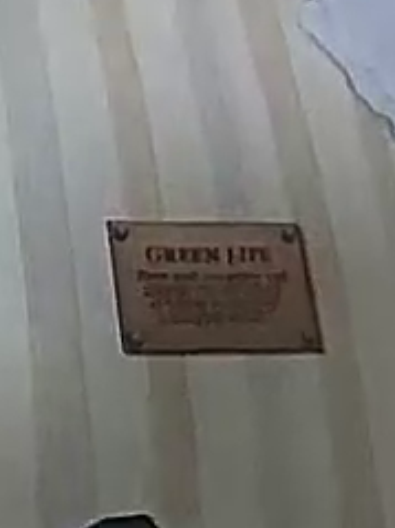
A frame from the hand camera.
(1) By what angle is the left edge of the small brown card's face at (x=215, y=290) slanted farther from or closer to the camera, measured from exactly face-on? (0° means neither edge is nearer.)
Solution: Closer by 22°.
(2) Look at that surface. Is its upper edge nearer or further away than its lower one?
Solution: Further away.
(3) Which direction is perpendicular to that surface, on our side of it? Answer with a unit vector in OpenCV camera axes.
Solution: [0.32, -0.47, -0.82]
